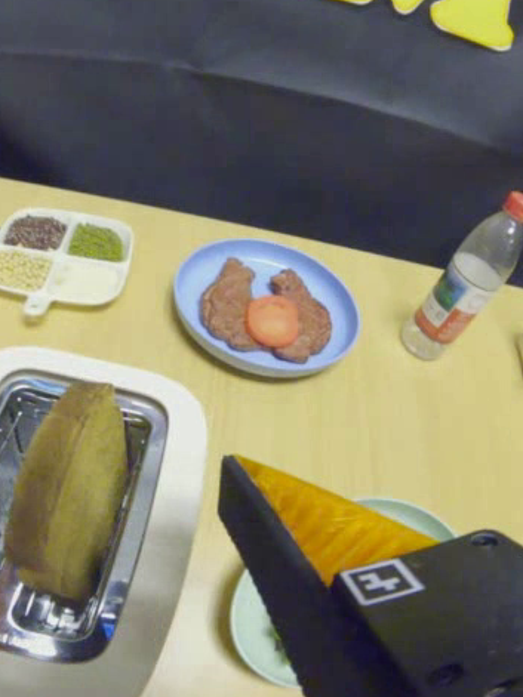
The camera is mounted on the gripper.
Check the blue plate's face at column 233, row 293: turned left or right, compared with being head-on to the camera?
right
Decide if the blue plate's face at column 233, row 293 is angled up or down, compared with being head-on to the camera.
up
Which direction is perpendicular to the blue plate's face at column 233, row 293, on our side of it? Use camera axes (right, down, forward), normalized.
x=0.30, y=-0.58, z=-0.75
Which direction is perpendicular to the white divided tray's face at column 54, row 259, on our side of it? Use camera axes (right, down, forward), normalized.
x=0.34, y=-0.59, z=-0.74
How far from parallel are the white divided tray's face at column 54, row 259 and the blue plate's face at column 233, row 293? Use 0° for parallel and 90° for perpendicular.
2 degrees
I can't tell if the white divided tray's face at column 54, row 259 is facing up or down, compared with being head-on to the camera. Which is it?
up
